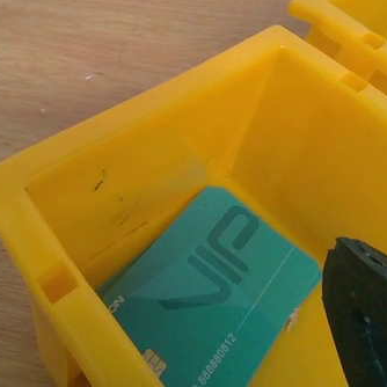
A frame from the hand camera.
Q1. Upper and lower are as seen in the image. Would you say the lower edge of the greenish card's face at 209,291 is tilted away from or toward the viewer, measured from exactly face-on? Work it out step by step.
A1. Normal (right, down, forward): x=0.20, y=-0.53, z=-0.82
Result: toward

